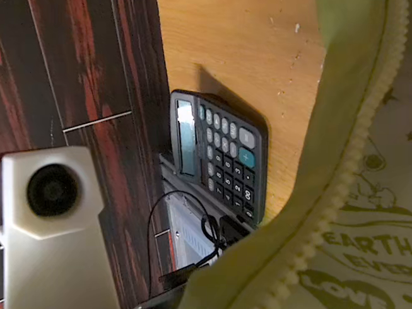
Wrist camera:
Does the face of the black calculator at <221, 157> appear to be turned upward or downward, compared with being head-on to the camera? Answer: down
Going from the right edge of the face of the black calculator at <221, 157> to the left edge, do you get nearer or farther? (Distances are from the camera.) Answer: farther
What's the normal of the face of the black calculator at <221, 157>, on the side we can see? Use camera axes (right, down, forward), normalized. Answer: x=-0.77, y=0.34, z=-0.54
